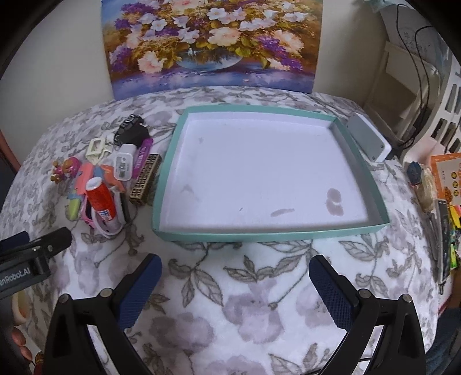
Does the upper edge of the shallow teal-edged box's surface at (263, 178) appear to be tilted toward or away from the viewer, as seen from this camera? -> away
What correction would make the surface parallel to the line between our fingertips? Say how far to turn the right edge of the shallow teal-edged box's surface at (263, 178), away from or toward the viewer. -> 0 degrees
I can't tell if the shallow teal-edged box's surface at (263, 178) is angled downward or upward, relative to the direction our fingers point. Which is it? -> up
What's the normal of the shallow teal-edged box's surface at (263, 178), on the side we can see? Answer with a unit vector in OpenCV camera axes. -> [-0.01, -0.57, -0.82]
